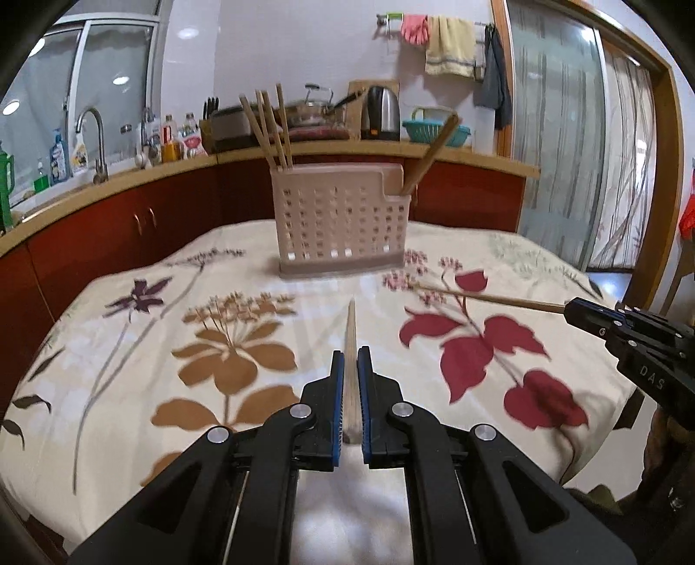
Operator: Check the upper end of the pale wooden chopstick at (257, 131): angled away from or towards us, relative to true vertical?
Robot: towards
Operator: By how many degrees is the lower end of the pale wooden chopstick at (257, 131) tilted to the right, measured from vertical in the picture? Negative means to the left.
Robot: 24
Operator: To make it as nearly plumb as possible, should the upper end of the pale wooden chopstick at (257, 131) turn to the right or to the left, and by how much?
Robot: turn it right by 21°
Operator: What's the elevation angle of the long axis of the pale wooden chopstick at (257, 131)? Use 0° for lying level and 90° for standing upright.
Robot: 67°
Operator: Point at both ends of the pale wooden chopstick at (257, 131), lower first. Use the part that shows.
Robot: (274, 168) and (241, 95)
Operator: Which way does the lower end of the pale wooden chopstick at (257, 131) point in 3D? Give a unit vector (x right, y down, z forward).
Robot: x=0.27, y=0.66, z=0.70
